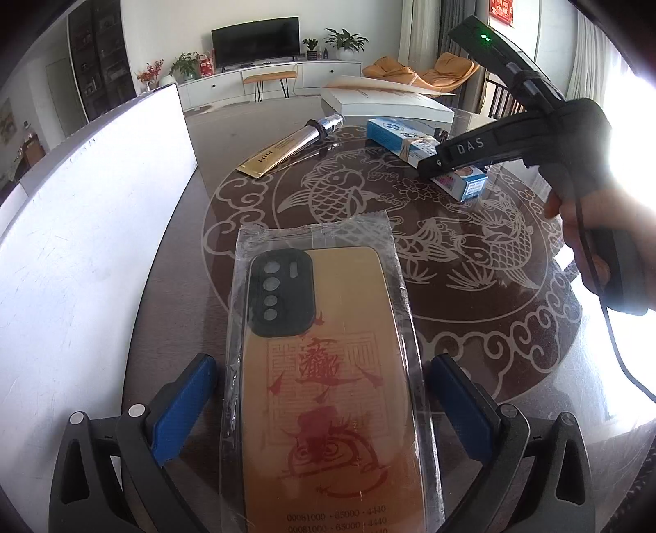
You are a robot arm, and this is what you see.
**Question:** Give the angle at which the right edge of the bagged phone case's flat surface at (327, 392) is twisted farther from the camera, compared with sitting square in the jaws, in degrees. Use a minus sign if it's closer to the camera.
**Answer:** -4

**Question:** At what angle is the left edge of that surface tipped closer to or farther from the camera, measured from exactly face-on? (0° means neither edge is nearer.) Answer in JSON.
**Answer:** {"direction": "farther", "degrees": 1}

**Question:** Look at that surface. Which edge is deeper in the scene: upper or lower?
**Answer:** Upper

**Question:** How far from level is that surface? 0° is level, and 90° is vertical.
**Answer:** 3°

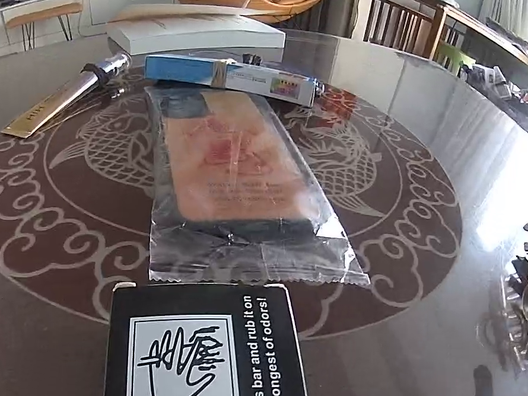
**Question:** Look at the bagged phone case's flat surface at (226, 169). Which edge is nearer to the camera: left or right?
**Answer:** Left

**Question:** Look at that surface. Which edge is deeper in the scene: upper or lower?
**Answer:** Upper

